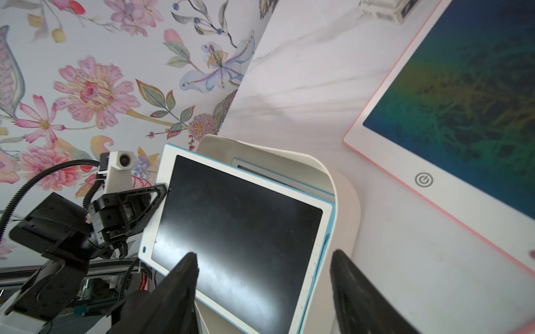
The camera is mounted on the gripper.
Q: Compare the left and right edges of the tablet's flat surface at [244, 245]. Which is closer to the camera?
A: right
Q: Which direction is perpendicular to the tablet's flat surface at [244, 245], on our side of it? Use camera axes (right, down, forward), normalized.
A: [-0.36, -0.02, -0.93]
